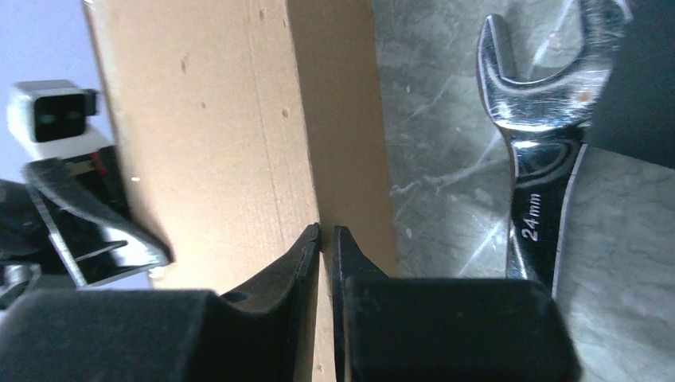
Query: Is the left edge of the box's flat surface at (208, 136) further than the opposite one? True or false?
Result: true
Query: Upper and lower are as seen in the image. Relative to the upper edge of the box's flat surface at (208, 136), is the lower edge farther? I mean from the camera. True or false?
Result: true
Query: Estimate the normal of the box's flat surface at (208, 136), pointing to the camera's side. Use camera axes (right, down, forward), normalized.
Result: [-0.58, 0.24, -0.78]
